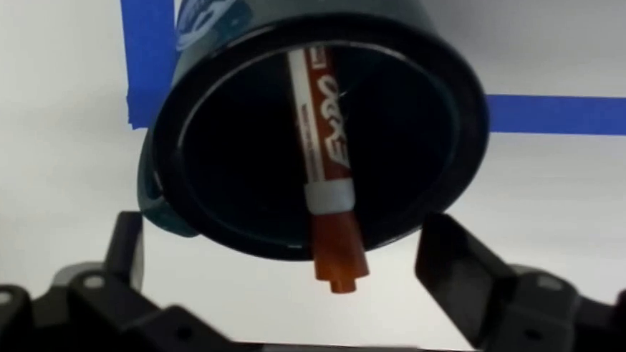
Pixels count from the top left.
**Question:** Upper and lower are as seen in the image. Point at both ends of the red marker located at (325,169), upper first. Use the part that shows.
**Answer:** (308,47) and (343,292)

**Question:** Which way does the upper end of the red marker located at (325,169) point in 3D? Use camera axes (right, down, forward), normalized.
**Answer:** x=-0.14, y=-0.99, z=0.00

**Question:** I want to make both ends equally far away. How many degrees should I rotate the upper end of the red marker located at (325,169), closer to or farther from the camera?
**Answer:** Turn it 1° closer to the camera.

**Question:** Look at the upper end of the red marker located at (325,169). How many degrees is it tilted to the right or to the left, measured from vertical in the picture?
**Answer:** 8° left.

